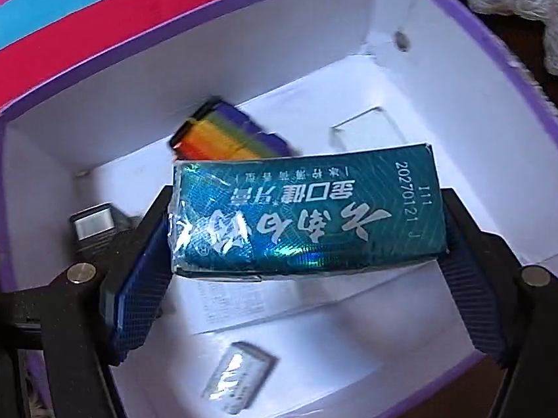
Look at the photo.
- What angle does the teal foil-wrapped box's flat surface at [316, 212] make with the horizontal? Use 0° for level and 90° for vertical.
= 10 degrees.
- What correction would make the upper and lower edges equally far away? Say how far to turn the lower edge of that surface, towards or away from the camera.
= Turn it away from the camera by 6 degrees.
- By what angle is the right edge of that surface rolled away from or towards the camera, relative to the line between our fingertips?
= Away from the camera by 1 degree.
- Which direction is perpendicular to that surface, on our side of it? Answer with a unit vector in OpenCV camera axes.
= x=-0.04, y=-0.12, z=-0.99
